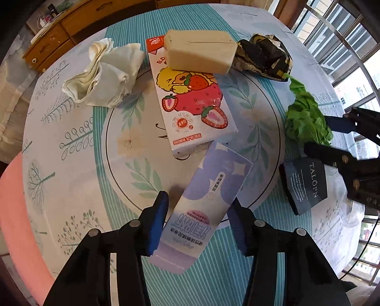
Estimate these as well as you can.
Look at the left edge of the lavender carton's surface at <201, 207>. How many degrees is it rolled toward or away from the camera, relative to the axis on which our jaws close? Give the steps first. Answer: Normal (right, down, forward): (0.04, -0.23, -0.97)
Line between the fingertips: (1.00, 0.01, -0.03)
Result: toward the camera by 4 deg
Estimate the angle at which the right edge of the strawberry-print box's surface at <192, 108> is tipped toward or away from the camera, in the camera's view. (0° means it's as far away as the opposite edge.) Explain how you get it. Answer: Normal (right, down, forward): (0.00, -0.18, -0.98)
Result: away from the camera by 1 deg
